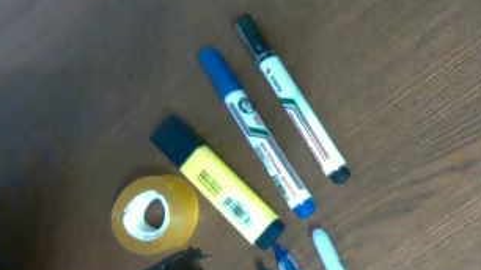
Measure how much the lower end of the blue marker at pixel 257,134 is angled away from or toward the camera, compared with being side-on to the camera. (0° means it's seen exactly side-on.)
18° toward the camera
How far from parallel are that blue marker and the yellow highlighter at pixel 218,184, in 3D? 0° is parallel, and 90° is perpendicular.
13°
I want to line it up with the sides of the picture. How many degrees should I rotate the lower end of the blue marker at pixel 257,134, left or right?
turn it 32° left
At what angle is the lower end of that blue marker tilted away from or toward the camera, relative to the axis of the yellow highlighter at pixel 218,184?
3° away from the camera
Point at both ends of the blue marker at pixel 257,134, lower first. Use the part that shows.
309,215 and 204,49
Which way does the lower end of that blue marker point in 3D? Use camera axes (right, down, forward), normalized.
x=0.48, y=0.82, z=-0.31
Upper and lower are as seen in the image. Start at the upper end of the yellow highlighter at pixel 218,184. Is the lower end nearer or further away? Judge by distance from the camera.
nearer
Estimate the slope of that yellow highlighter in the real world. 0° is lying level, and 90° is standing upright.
2°
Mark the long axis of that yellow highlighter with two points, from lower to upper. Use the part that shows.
275,241 and 158,124
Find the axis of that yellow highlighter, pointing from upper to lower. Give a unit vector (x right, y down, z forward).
x=0.64, y=0.67, z=-0.37
